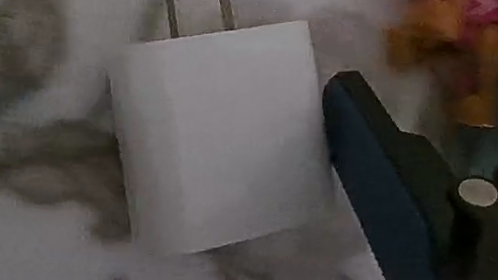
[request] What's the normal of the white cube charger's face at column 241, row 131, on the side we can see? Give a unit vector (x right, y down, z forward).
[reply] [0.34, 0.05, -0.94]
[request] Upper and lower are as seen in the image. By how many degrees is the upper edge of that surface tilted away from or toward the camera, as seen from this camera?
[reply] Toward the camera by 2°
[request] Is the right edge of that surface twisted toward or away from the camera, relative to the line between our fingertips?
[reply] Away from the camera
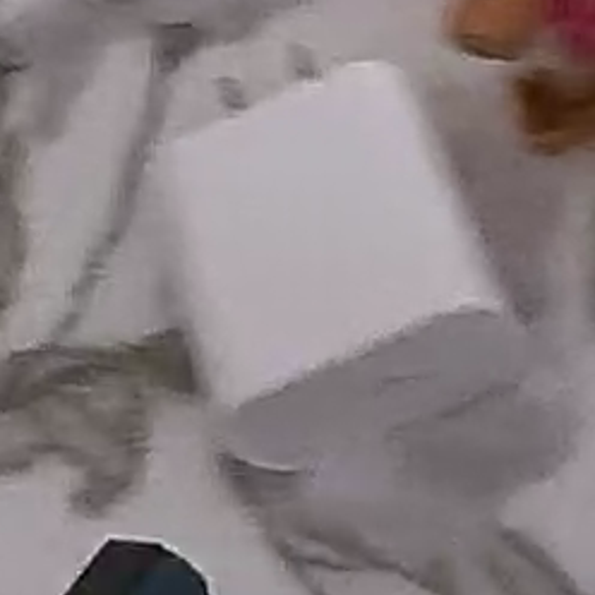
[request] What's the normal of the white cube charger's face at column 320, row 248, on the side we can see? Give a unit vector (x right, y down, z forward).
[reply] [-0.33, -0.39, -0.86]
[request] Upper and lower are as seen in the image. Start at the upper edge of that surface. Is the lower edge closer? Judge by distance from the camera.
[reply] Yes
